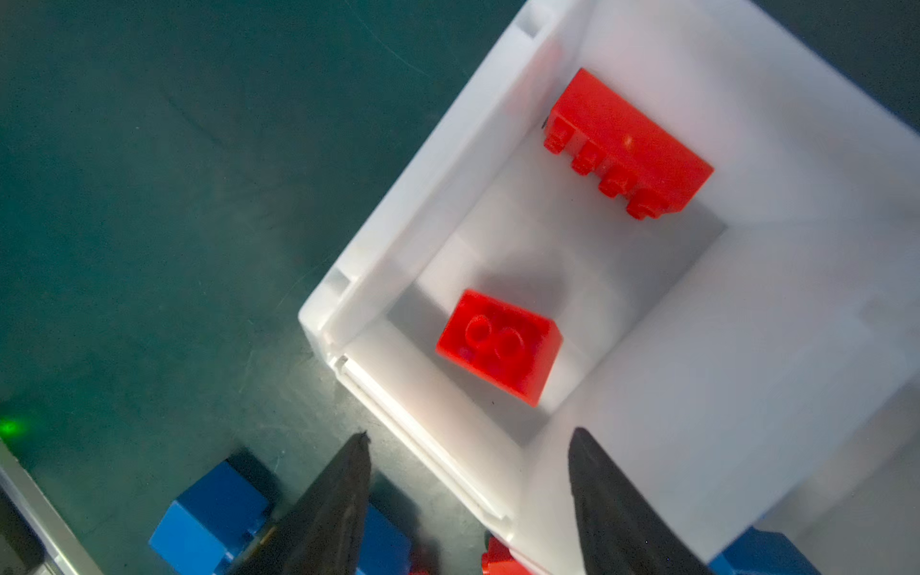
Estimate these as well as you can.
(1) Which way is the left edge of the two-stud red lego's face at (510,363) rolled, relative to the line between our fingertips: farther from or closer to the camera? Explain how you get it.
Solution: Normal (right, down, forward): (-0.28, -0.24, -0.93)
Line between the fingertips: (1.00, 0.00, 0.01)
Result: Farther from the camera.
